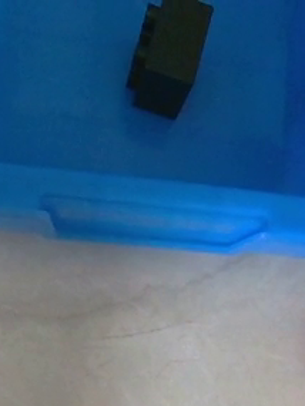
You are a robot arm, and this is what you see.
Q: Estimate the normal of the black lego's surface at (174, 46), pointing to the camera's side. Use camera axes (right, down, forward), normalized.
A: x=0.12, y=-0.23, z=-0.97
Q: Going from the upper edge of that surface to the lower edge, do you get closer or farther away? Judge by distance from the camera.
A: Closer
